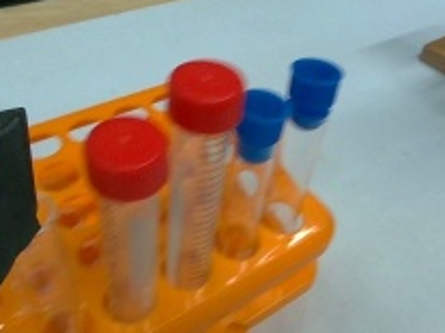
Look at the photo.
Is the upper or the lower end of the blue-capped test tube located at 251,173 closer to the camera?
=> The upper end
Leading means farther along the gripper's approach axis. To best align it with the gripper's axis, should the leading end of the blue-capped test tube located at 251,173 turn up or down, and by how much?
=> Turn it up by 69 degrees
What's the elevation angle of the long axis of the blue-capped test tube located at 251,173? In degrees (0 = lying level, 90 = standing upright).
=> 88 degrees
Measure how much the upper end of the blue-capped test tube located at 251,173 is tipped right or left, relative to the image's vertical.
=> Right by 12 degrees
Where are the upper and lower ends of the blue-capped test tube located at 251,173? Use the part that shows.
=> 268,91 and 232,257
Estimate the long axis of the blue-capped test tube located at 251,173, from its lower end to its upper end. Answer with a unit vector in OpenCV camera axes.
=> (0.11, -0.69, -0.71)
